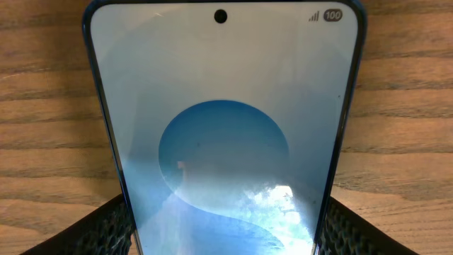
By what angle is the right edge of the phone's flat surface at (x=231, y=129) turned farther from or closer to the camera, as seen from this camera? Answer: 1 degree closer
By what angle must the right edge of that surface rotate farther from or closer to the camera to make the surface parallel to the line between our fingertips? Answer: turn it 2 degrees farther from the camera
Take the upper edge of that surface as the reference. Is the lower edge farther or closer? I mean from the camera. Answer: farther
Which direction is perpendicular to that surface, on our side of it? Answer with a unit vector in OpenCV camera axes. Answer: [-0.04, 0.40, -0.92]
